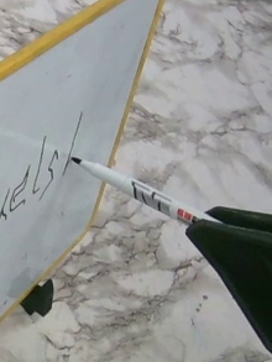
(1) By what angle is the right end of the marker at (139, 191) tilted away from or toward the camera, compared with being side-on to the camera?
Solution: 12 degrees toward.
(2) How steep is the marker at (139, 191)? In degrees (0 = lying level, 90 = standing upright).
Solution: 34 degrees.
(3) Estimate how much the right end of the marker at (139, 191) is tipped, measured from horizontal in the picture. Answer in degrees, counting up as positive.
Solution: -26
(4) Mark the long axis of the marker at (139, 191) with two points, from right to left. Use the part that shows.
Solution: (213, 228) and (71, 157)
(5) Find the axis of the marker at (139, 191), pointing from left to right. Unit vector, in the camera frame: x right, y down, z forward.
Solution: (0.85, 0.48, -0.22)
